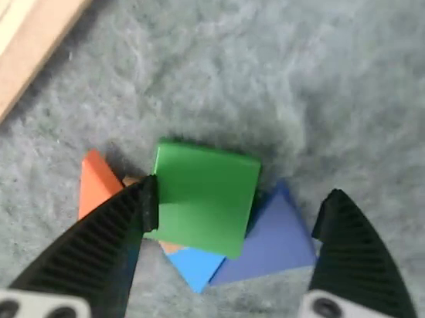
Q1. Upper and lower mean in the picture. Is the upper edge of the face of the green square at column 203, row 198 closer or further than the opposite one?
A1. closer

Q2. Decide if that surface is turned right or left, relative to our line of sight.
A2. left

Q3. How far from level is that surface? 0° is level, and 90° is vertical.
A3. 8 degrees

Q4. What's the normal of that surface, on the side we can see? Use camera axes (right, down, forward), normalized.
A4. x=-0.10, y=0.50, z=-0.86

